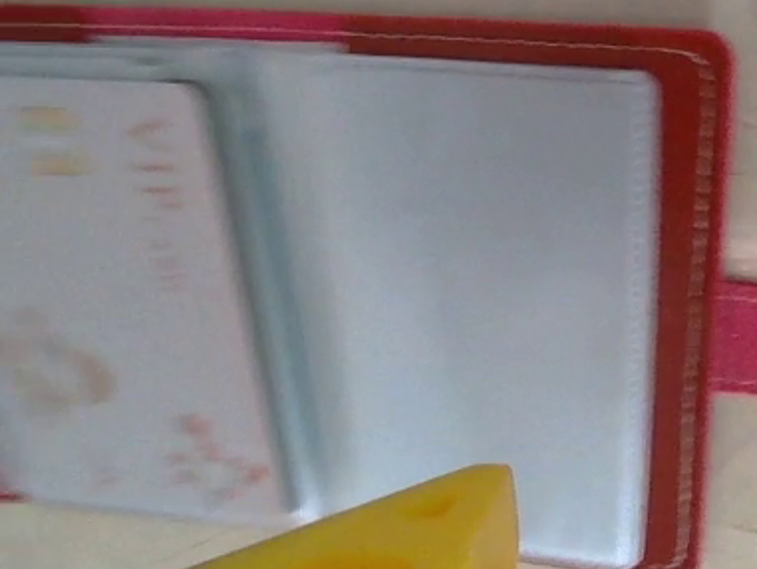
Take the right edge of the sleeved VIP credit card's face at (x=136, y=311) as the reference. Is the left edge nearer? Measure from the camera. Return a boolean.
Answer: False
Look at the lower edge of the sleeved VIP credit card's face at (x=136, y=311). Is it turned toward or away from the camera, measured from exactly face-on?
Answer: Away
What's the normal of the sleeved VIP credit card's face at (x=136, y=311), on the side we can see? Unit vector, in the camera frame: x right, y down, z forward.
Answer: x=-0.41, y=0.50, z=-0.76
